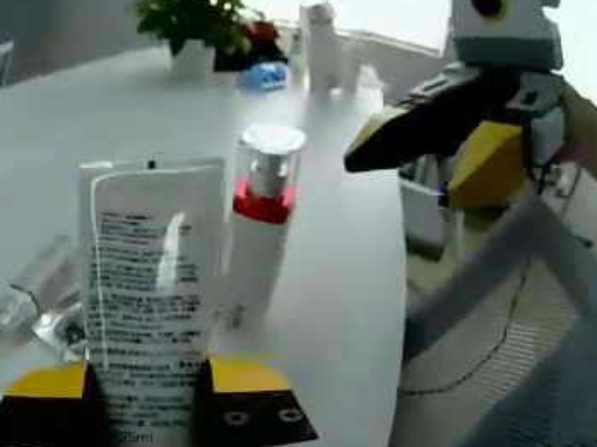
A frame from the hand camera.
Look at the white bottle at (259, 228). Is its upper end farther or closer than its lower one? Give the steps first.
Ends: upper (272, 124); lower (239, 331)
Axis, lower to upper (right, down, forward): x=0.18, y=-0.87, z=-0.46
Result: Closer.
